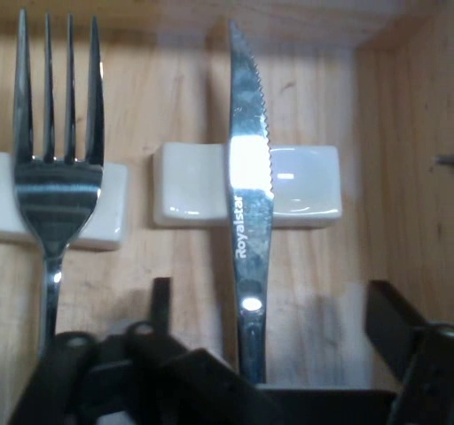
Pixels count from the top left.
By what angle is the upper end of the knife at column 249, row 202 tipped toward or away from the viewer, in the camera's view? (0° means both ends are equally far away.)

11 deg away

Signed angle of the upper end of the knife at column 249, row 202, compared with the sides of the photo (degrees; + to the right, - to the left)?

-1

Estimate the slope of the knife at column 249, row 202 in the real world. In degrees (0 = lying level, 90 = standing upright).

4 deg

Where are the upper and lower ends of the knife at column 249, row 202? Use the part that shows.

column 247, row 20 and column 252, row 382

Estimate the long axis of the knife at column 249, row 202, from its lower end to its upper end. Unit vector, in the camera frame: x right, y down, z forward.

[-0.01, -0.99, 0.15]

